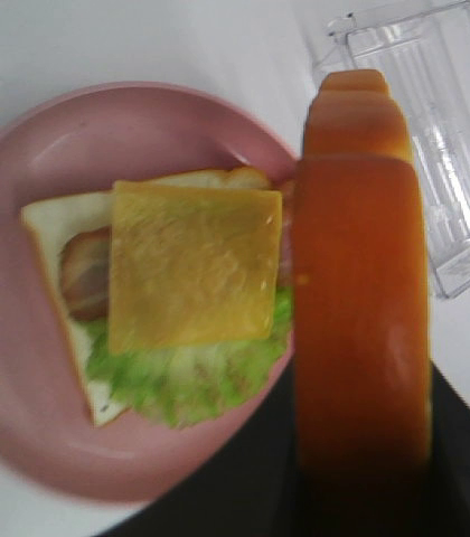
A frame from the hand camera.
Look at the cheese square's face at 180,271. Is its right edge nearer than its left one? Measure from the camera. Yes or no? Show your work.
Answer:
Normal (right, down, forward): (0.35, -0.01, -0.94)
Result: no
